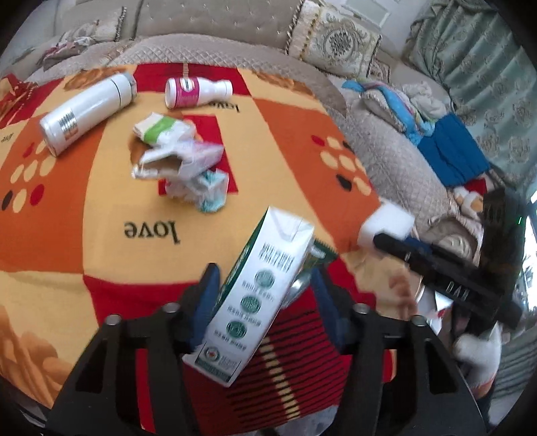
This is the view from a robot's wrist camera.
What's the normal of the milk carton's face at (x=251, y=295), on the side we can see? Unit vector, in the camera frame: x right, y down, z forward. [-0.04, -0.29, -0.96]
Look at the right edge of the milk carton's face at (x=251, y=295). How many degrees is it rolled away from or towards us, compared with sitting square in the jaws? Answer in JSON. {"direction": "towards", "degrees": 4}
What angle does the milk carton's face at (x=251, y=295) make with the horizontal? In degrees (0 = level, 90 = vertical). 25 degrees
